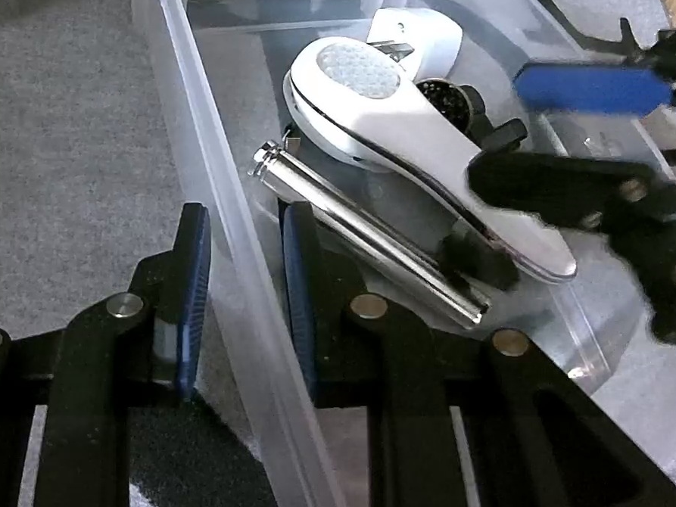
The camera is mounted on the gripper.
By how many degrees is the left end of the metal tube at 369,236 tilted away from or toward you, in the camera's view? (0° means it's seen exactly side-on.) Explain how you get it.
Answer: Ends: left 259,148; right 480,322
Axis, right to left (right, down, forward): (-0.78, -0.63, -0.06)
Result: toward me by 6 deg
